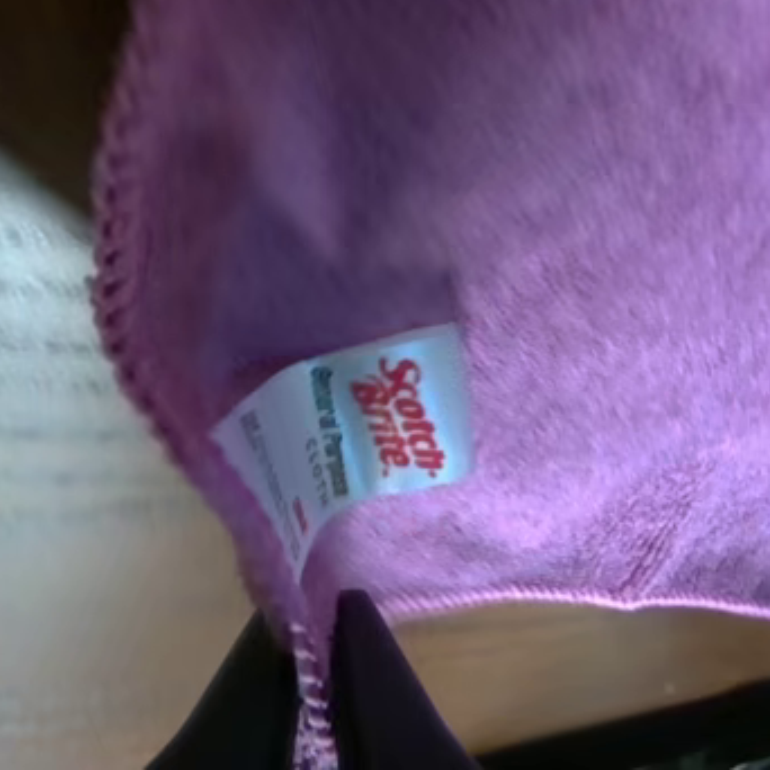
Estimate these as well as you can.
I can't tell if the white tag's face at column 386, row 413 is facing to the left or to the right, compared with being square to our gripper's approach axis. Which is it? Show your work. Normal (right, down, forward): [0.33, 0.59, -0.74]
Fingers: [-0.09, -0.46, 0.88]
Result: right
